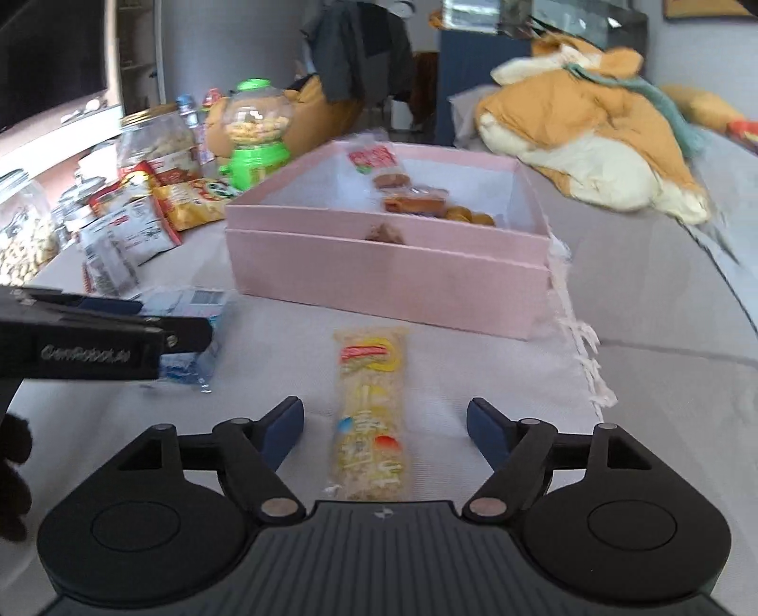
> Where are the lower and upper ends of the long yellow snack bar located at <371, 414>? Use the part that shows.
<369, 501> and <373, 328>
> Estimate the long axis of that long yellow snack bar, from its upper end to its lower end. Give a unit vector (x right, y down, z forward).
(-0.01, 0.61, -0.79)
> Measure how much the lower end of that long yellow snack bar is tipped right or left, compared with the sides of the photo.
2 degrees left.
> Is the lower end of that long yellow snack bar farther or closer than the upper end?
Closer.
